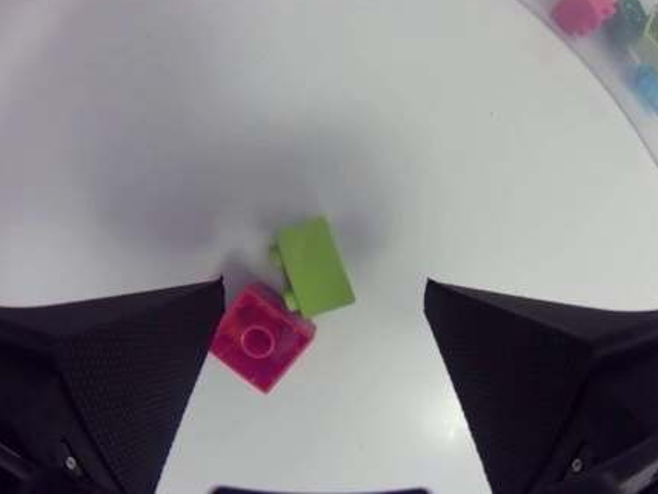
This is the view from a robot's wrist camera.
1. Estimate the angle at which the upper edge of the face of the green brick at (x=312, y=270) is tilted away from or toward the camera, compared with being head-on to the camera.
4° toward
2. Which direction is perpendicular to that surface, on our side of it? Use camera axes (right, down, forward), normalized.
(-0.03, 0.00, -1.00)
